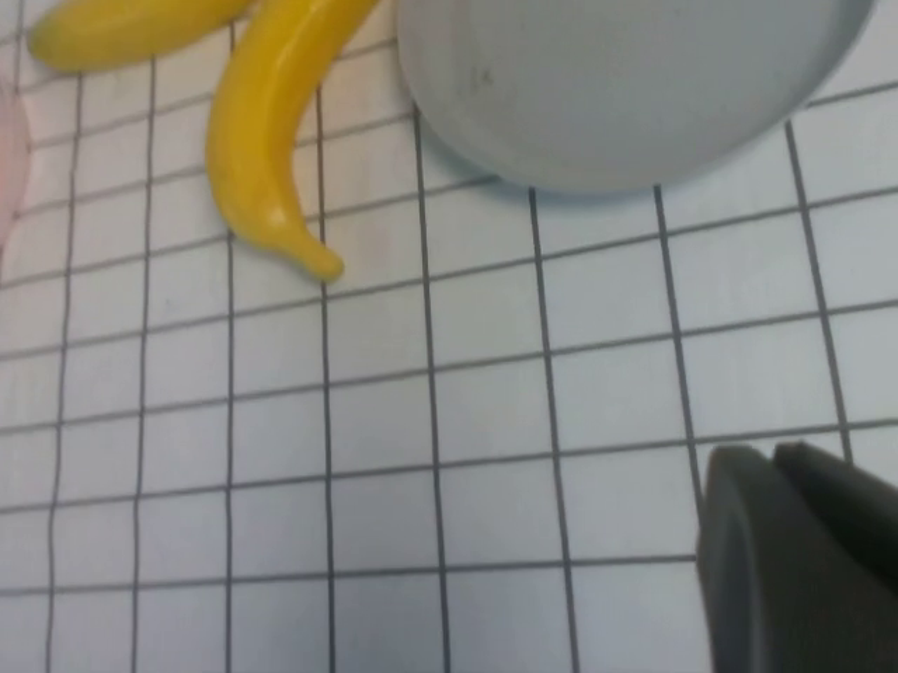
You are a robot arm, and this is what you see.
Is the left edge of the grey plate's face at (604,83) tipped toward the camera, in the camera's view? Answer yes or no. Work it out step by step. Normal (right, down, forward): x=-0.37, y=-0.26, z=-0.89
Result: No
